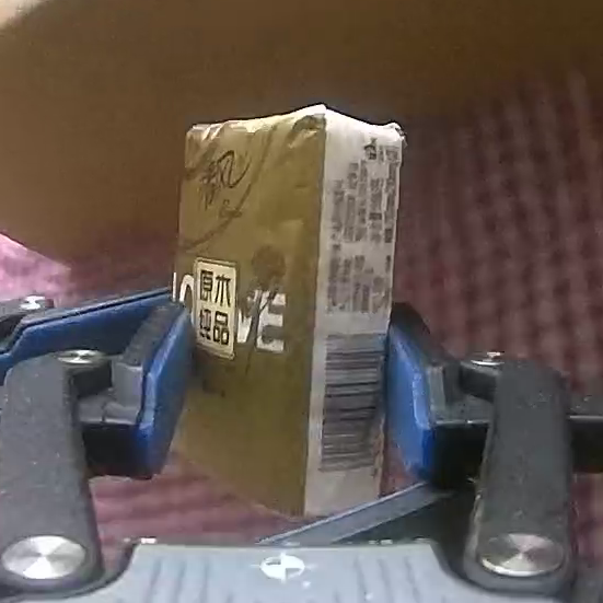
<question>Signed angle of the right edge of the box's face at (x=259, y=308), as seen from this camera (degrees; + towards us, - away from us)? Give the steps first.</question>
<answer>Normal (right, down, forward): (-0.74, -0.01, -0.67)
Result: 50</answer>
